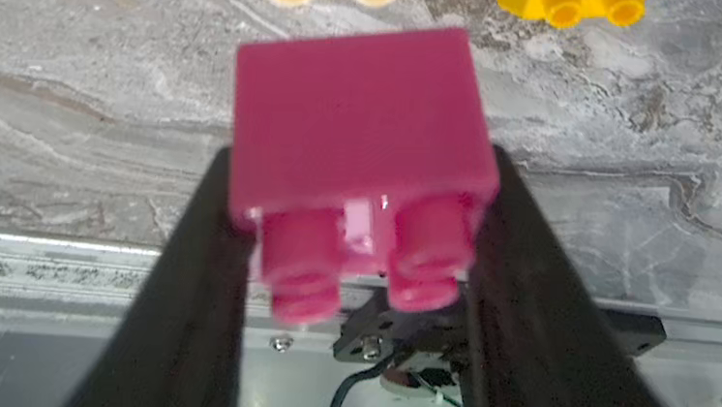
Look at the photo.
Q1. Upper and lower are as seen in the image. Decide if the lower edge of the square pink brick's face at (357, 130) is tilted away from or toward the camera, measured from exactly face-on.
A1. toward the camera

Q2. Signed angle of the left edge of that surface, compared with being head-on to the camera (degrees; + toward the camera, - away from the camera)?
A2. 2

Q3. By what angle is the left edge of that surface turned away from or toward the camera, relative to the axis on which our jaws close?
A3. 2 degrees toward the camera

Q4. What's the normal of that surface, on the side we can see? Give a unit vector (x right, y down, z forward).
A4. [0.04, -0.31, -0.95]

